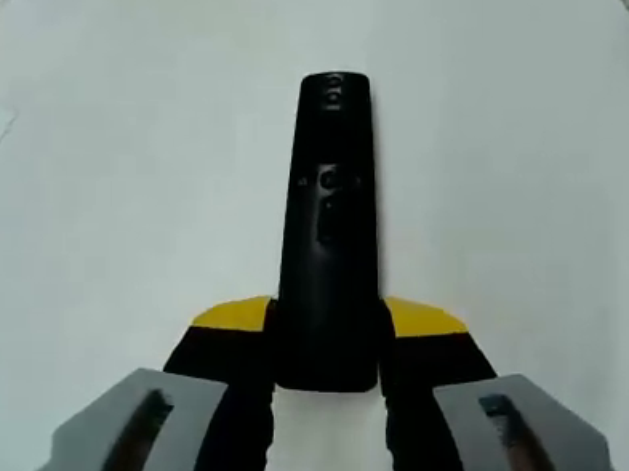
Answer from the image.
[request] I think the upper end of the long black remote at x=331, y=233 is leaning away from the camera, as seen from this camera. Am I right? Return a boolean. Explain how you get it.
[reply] Ends: upper x=334, y=72; lower x=328, y=391
Axis, lower to upper (right, down, forward): [0.04, -0.97, 0.25]
Result: True
